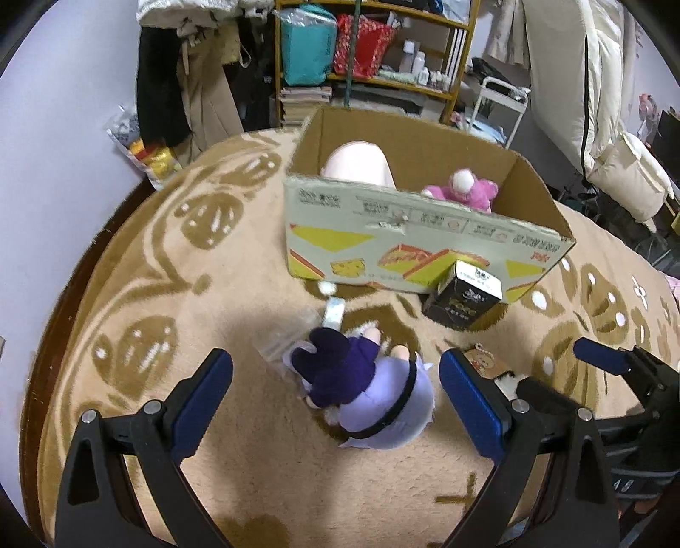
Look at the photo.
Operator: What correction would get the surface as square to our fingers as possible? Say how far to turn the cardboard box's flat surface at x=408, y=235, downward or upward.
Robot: Turn it up by 42°.
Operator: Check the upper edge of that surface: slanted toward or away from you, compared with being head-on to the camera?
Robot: Toward.
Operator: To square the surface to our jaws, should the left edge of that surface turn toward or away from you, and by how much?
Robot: Turn it toward me by 6°.
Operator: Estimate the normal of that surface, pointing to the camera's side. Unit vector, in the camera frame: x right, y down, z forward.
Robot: [-0.09, 0.83, -0.55]
